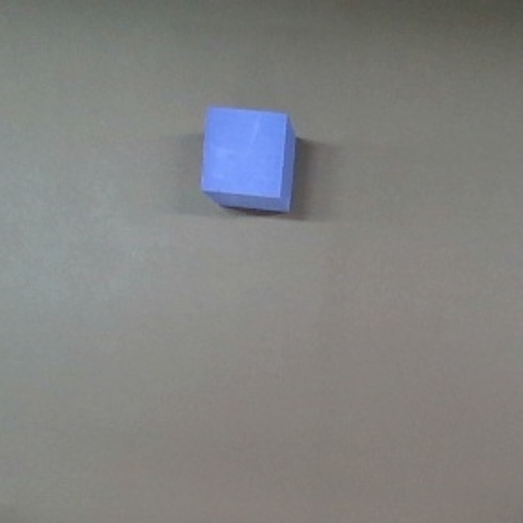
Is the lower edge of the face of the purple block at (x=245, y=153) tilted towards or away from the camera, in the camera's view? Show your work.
Normal (right, down, forward): (-0.09, -0.08, -0.99)
Result: towards
